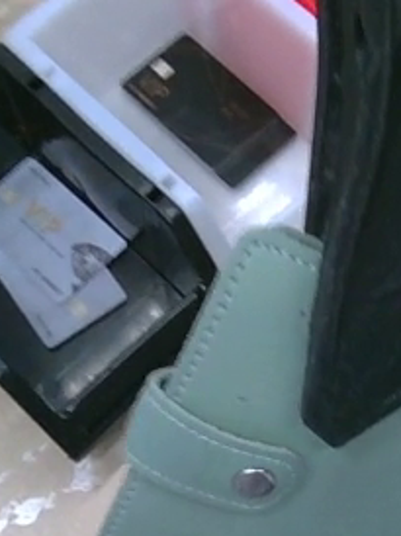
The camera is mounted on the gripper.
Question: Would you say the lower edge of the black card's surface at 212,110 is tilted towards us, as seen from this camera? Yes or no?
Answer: Yes.

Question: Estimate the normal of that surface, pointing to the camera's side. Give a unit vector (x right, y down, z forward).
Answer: (-0.06, -0.43, -0.90)

